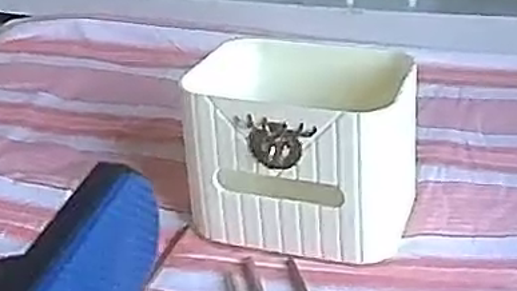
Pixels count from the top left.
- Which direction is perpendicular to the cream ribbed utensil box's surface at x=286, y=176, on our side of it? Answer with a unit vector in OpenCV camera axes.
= (-0.34, 0.43, -0.83)
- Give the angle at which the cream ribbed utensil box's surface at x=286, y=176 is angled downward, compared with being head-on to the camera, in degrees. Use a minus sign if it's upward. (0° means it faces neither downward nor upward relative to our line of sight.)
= 29
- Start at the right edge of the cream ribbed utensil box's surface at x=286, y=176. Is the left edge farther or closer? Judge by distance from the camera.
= farther
